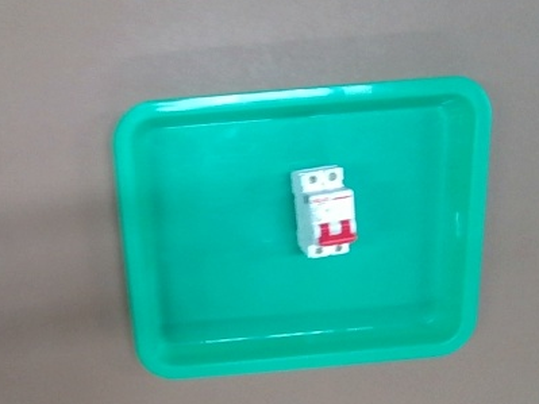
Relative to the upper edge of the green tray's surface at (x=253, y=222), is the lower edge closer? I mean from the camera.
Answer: No
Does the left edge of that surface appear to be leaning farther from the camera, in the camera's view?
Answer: No
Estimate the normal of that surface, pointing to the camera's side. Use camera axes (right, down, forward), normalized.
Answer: x=0.17, y=0.16, z=-0.97
